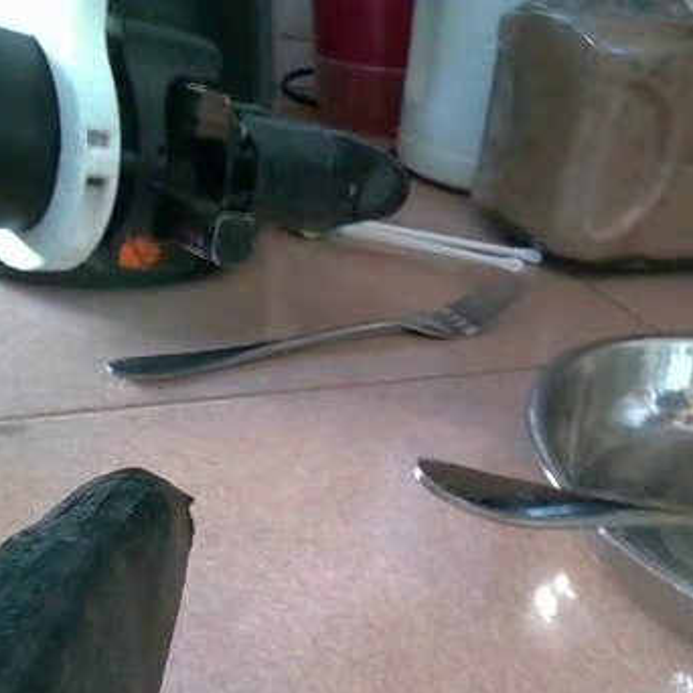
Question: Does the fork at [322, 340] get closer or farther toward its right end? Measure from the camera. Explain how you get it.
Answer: Ends: right [525, 305]; left [110, 376]
Axis, left to right (right, down, forward): (0.86, -0.16, 0.48)
Result: Farther.

